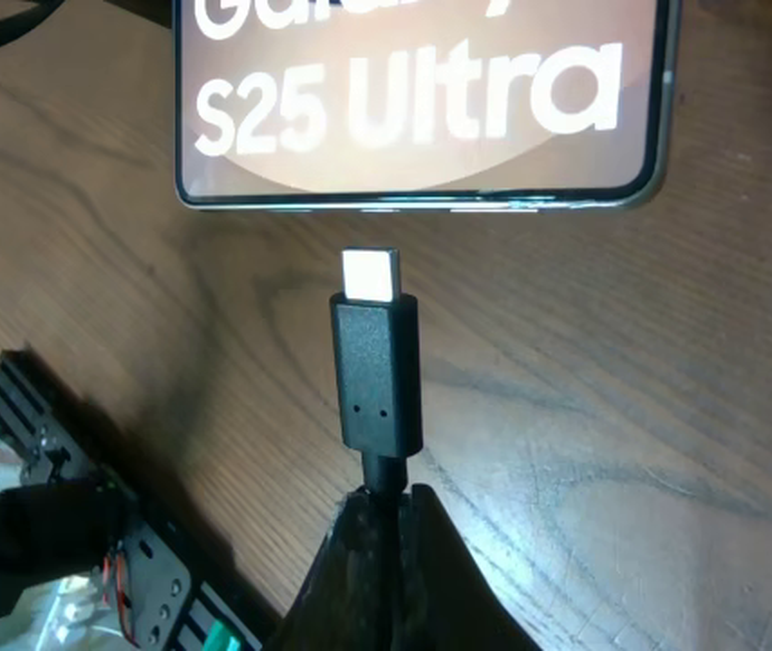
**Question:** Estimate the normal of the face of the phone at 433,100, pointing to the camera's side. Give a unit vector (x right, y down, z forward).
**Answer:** [-0.47, 0.14, -0.87]

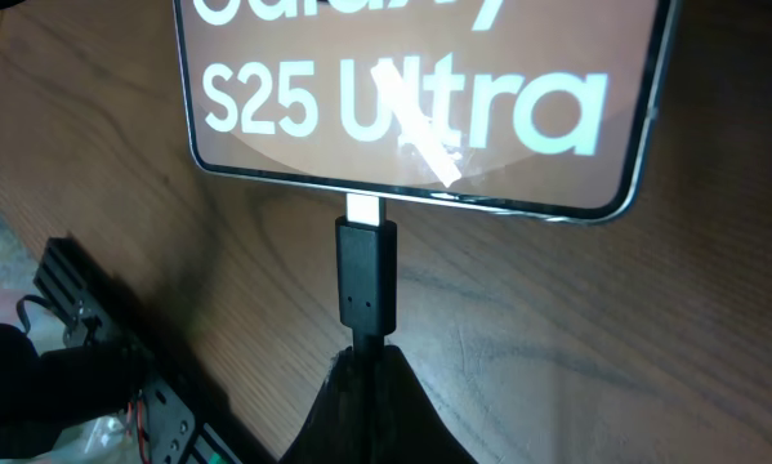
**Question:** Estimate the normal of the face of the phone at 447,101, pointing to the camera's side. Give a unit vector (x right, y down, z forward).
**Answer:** [-0.38, 0.29, -0.88]

